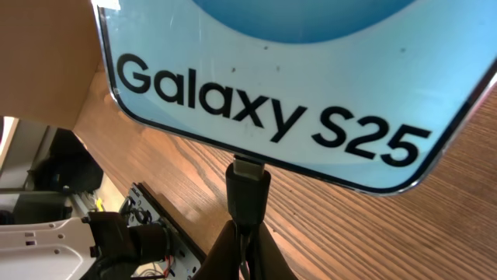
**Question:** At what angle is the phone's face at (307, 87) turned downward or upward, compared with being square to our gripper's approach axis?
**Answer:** Down by 5 degrees

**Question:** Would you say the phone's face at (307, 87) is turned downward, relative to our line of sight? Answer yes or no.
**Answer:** Yes

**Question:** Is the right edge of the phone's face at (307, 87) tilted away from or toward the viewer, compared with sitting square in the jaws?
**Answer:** Toward

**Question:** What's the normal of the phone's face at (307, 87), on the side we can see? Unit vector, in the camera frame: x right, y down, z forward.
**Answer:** x=-0.27, y=0.47, z=-0.84

